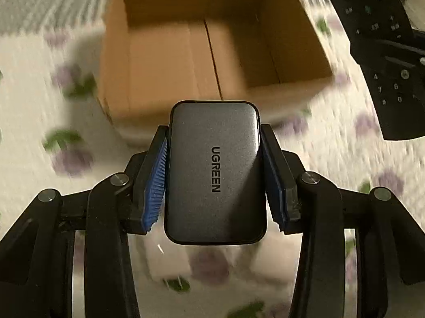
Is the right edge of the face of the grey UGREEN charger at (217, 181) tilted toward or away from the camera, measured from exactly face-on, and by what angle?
toward the camera by 1°

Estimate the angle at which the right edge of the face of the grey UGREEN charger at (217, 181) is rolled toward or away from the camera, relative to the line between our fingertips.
toward the camera by 3°

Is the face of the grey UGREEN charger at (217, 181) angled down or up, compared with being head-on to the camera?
up

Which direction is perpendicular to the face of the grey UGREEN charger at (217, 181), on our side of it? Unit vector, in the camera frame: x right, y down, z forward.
[-0.04, -0.24, -0.97]

